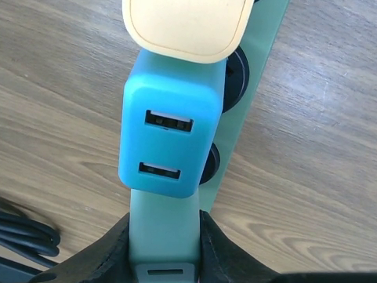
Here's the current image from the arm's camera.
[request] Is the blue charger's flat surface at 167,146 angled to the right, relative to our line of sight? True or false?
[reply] false
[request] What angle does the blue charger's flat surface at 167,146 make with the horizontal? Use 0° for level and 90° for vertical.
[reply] 4°
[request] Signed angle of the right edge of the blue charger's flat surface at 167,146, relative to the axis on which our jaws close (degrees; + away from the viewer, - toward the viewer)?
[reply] -6
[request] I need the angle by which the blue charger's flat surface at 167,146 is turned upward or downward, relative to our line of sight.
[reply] 39° down
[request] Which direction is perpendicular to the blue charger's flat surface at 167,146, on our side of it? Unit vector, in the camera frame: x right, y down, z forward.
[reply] (-0.08, 0.61, -0.79)
